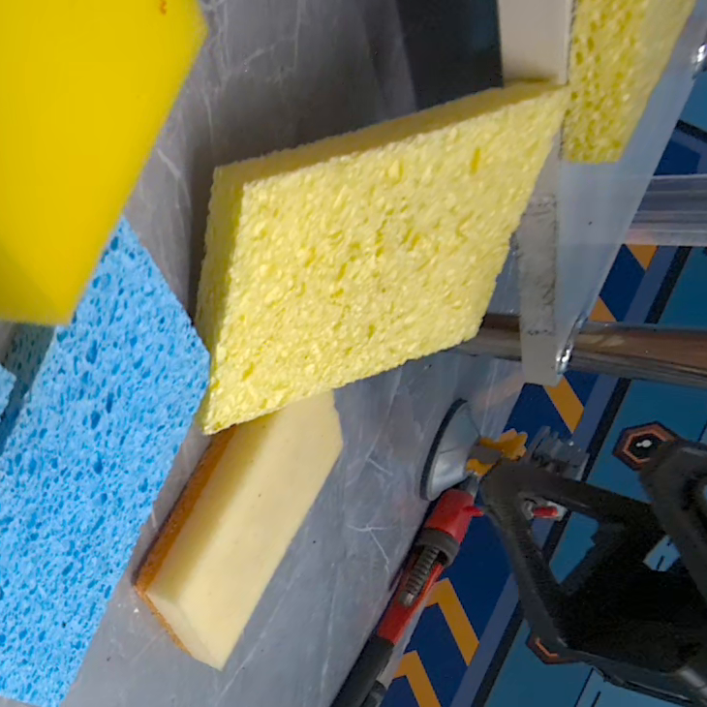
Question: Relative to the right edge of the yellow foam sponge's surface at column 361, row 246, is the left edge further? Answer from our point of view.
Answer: no

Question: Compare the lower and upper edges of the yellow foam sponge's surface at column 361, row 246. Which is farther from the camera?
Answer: the lower edge

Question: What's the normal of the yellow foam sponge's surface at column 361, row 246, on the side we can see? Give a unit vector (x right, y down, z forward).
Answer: (0.70, 0.44, -0.56)

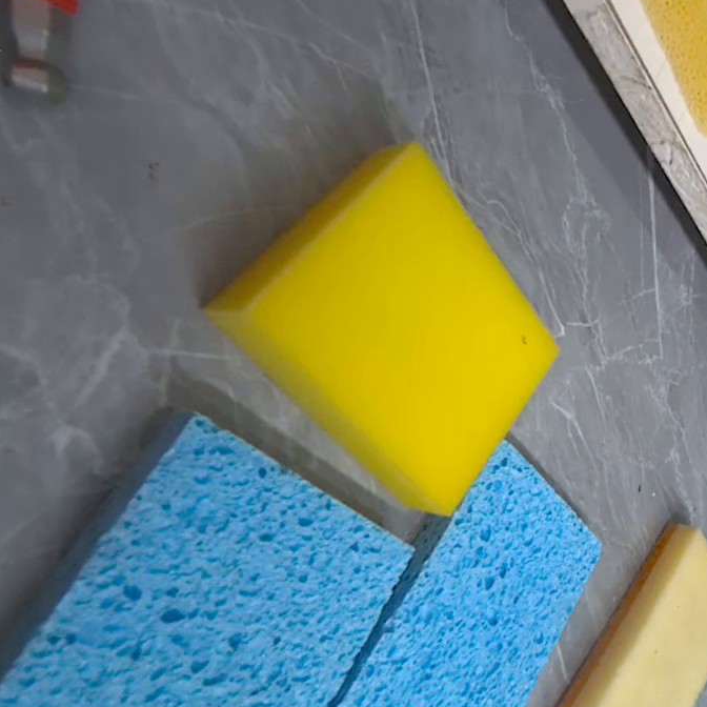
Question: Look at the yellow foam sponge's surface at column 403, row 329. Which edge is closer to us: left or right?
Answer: the left edge

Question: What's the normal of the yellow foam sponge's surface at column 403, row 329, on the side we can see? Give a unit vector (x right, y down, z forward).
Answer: (0.48, 0.02, -0.87)

